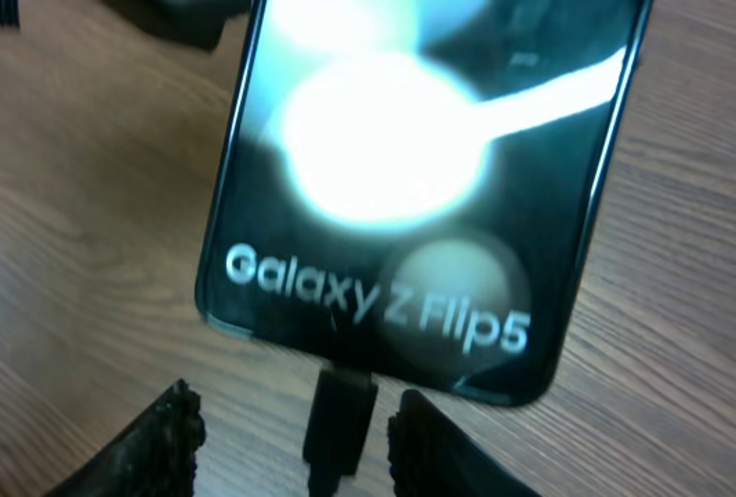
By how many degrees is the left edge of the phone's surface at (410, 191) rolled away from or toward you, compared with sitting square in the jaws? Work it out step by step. Normal (right, down, forward): (-0.03, 0.03, -1.00)
Line between the fingertips: (0.99, 0.01, 0.14)
Result: away by 9°
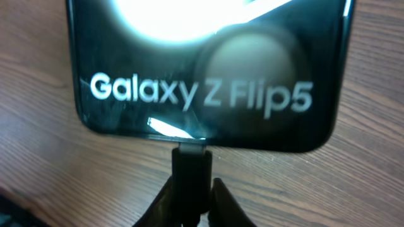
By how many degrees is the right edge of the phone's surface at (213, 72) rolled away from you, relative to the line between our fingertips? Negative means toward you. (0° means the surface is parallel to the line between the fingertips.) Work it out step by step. Normal (right, down, forward): (-0.16, 0.19, -0.97)
Line between the fingertips: (1.00, 0.01, 0.00)
Result: -9
